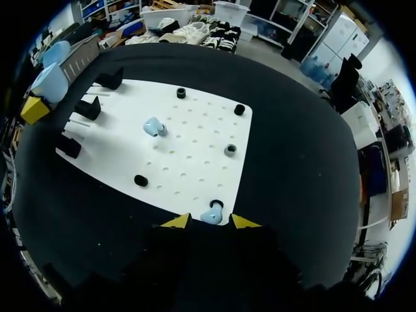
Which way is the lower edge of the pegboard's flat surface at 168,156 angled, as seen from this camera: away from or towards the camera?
Towards.
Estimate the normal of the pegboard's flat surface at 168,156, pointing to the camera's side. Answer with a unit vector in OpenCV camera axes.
(0.12, -0.32, -0.94)
